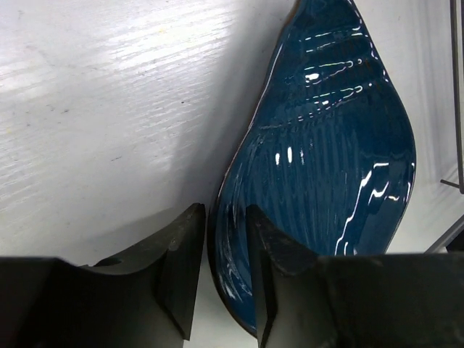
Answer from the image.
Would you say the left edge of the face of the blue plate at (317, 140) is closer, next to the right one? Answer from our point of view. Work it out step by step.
Normal (right, down, forward): [0.40, 0.19, -0.90]
Result: Yes.
